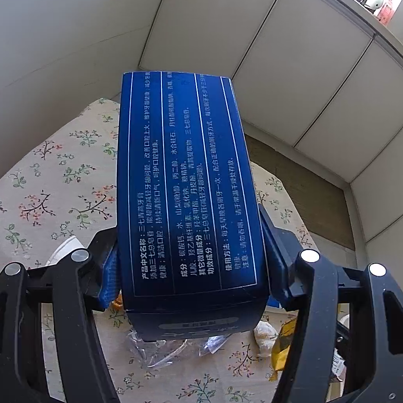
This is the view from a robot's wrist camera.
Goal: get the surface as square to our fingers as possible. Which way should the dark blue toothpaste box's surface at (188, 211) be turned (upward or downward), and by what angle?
Turn it downward by 43°
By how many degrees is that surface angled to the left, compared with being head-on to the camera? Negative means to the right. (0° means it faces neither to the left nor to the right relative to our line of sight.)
-2
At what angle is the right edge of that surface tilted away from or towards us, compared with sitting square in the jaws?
Away from us by 3°
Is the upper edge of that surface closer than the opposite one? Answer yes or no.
No
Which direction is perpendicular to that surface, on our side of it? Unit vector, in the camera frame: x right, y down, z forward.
(0.08, -0.26, -0.96)
